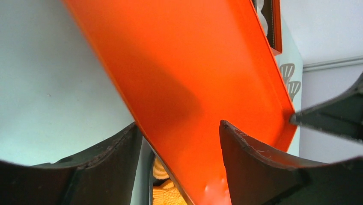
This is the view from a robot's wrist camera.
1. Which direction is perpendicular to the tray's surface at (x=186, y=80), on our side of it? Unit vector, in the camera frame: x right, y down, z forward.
[0.54, -0.15, -0.83]
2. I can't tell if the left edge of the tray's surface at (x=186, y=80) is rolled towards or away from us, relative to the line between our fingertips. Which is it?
Towards
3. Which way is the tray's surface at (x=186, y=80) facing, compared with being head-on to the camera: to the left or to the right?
Right
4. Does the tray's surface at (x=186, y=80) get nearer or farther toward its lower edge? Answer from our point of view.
Nearer
